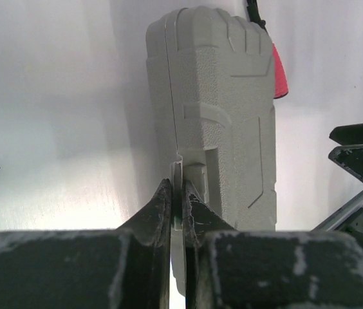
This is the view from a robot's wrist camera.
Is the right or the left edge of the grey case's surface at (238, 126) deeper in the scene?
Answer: the right edge
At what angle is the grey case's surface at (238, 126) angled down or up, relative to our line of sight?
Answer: 0°
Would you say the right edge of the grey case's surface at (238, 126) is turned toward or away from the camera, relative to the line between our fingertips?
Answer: away from the camera
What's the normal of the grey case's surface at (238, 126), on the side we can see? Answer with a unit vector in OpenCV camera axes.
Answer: x=0.76, y=0.06, z=-0.65
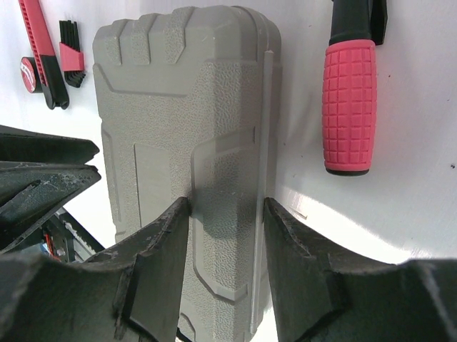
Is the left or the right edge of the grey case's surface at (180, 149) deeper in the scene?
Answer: the left edge
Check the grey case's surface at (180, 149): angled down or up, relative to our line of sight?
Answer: down
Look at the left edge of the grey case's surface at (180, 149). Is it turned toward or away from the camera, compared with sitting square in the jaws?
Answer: away from the camera
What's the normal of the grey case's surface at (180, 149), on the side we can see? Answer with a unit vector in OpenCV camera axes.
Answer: x=-0.59, y=0.24, z=-0.77
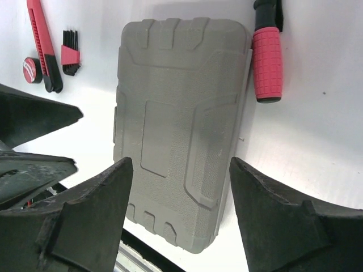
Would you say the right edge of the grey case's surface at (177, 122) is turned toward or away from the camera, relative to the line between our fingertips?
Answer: toward the camera
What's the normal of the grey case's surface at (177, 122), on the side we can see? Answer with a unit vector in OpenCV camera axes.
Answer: x=-0.50, y=0.13, z=-0.85
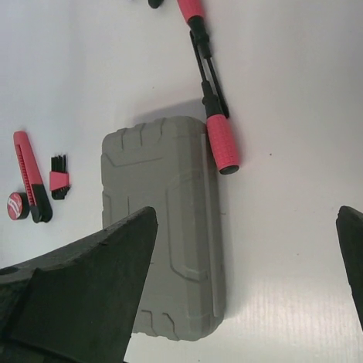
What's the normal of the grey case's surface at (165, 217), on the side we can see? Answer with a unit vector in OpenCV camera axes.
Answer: x=-0.62, y=-0.04, z=-0.78
